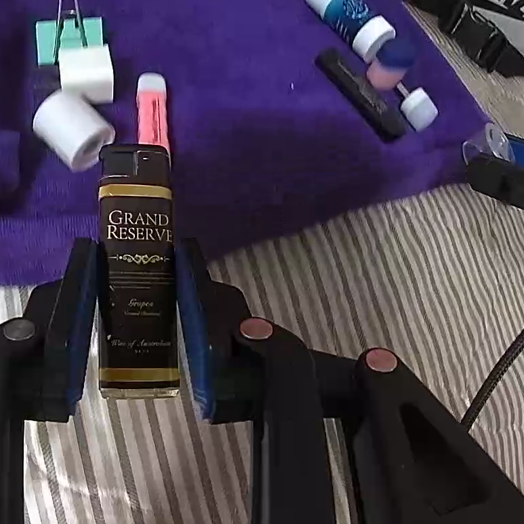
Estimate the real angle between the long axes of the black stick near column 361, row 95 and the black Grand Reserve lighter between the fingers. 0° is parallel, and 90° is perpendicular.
30 deg.
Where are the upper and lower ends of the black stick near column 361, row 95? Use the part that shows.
column 320, row 53 and column 400, row 138
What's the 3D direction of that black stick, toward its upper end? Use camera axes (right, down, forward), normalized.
[-0.59, -0.80, 0.05]
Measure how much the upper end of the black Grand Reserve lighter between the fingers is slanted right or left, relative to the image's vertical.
2 deg left.
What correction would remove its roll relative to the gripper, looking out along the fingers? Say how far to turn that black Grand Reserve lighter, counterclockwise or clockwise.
Turn it 2 deg clockwise.
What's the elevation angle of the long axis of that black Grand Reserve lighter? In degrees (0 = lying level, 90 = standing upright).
6 deg.
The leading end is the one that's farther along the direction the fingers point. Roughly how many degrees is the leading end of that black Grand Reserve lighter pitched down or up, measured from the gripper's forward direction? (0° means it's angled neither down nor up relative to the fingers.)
47 deg up.
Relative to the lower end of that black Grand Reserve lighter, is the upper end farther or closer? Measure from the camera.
Farther.
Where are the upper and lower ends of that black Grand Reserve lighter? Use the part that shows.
column 133, row 144 and column 141, row 397
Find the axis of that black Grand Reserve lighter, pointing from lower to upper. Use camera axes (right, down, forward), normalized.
[-0.13, -0.98, 0.17]
